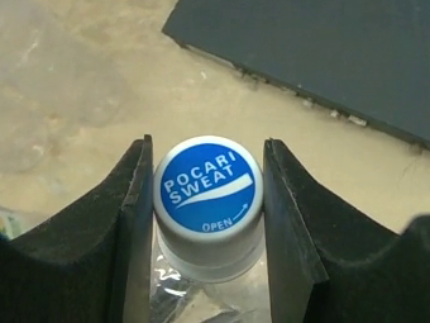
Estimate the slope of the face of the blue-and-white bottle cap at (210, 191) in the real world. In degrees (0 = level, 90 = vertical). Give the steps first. Normal (right, down, forward): x=-0.01, y=-0.57, z=-0.82
Up: x=-0.31, y=-0.16, z=-0.94
Result: 30 deg
